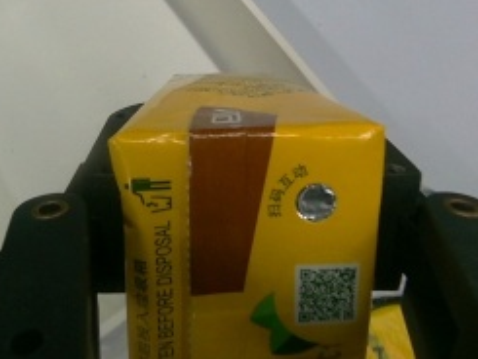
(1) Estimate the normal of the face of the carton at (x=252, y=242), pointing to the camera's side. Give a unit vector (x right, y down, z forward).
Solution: x=0.06, y=0.31, z=-0.95
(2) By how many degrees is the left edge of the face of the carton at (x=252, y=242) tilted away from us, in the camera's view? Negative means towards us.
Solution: -6
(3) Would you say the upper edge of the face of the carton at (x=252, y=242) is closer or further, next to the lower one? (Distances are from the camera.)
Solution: Closer.
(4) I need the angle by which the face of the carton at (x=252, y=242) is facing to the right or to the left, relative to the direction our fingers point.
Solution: To the left by 1°.
